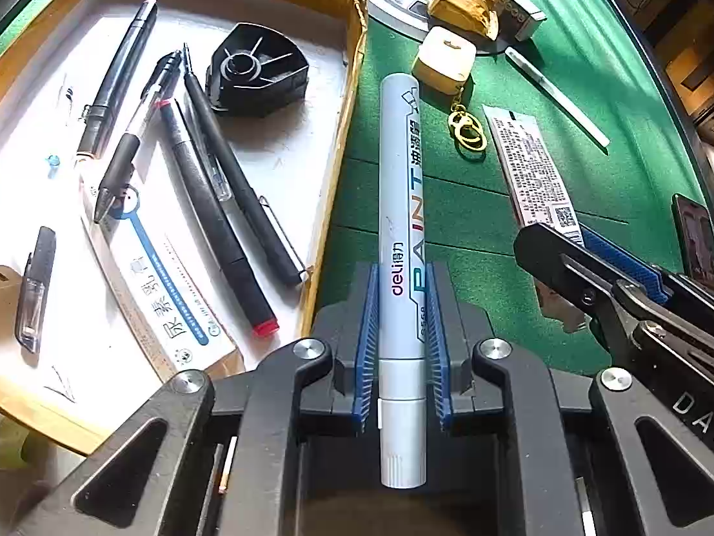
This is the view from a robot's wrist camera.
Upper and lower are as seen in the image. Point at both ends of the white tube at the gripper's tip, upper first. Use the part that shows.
400,73 and 402,488
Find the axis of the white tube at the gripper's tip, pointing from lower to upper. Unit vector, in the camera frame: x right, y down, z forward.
[0.03, -0.98, 0.21]
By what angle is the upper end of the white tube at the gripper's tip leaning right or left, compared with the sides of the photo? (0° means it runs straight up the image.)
0 degrees
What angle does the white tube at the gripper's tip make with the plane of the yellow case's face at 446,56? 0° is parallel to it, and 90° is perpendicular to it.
6 degrees
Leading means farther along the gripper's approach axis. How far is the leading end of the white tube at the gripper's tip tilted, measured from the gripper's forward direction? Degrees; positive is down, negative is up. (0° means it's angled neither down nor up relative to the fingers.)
-48
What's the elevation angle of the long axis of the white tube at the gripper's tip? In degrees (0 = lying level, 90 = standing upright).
8 degrees
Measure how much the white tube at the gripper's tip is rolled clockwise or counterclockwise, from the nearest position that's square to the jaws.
0 degrees
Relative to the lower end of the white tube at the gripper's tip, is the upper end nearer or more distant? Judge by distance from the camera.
more distant
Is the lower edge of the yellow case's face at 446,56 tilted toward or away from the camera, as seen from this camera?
toward the camera
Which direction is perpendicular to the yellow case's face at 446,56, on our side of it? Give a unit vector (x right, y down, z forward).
[0.22, -0.30, -0.93]
